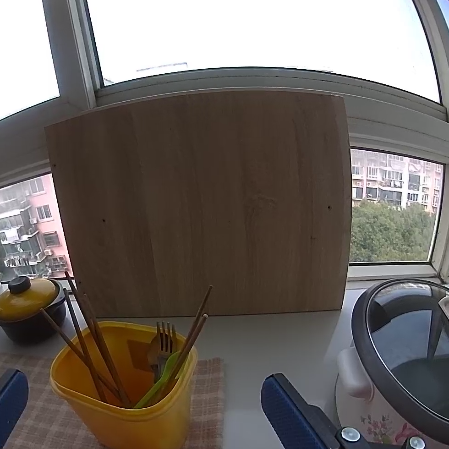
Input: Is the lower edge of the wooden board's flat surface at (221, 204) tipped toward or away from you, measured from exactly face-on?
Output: Away.
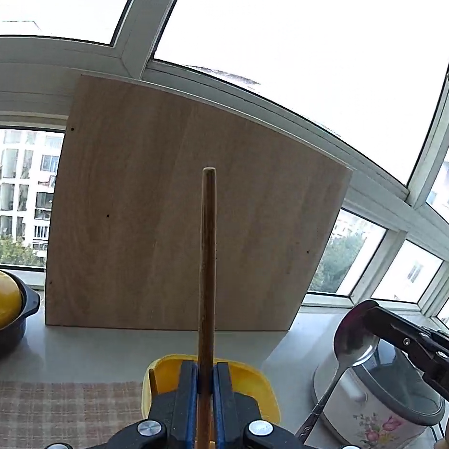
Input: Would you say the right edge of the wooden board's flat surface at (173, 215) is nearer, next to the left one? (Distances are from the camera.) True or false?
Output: False.
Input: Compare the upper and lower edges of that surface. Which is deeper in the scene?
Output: Lower.
